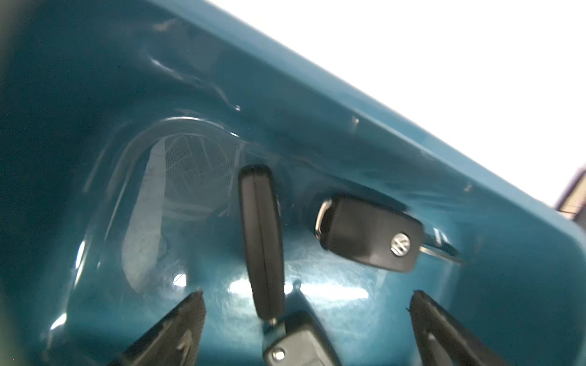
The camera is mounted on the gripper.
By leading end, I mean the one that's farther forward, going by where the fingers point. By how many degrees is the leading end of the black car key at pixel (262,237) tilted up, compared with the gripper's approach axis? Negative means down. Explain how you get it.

Ends: upper (252,165); lower (273,320)
Axis, lower to upper (right, down, forward): [-0.11, -0.99, -0.13]
Fingers: [0.04, -0.45, 0.89]
Result: 71

